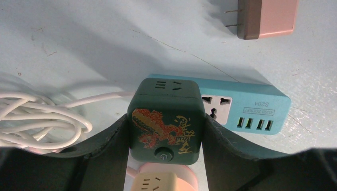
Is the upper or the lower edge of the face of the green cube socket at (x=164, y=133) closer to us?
The upper edge.
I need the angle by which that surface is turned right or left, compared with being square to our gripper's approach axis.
Left by 3 deg.
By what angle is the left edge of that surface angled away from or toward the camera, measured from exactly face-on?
Away from the camera by 5 deg.
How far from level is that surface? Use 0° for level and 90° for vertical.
3 deg.
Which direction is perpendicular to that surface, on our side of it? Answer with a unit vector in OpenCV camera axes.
(-0.05, 0.43, -0.90)
